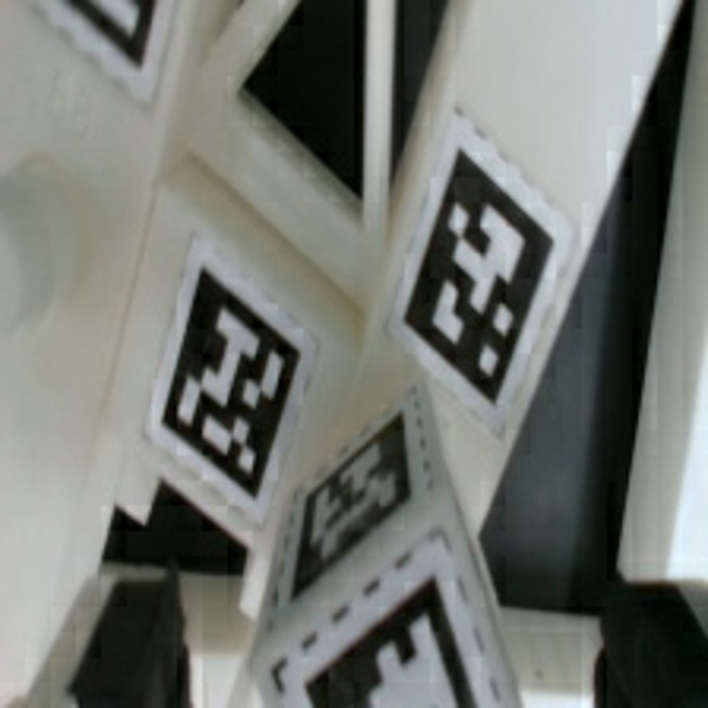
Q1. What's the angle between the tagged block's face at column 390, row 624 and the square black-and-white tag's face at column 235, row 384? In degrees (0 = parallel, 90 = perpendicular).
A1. 4 degrees

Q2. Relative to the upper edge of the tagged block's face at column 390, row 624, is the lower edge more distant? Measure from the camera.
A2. yes

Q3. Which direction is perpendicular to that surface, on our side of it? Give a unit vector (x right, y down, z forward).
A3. [-0.02, 0.25, -0.97]

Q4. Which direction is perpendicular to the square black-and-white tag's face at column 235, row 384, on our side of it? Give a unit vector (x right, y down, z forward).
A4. [0.00, 0.32, -0.95]

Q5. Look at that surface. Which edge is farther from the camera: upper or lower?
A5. the lower edge

